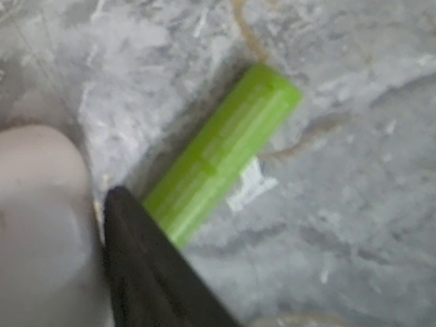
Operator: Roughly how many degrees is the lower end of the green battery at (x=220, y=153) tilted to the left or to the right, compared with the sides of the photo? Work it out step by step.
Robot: Ends: lower (x=161, y=231); upper (x=279, y=74)
Result: 37 degrees left
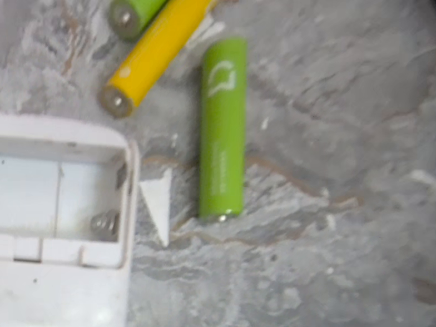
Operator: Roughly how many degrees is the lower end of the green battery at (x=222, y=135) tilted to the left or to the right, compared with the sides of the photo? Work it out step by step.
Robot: Ends: lower (x=220, y=219); upper (x=225, y=39)
Result: 2 degrees left
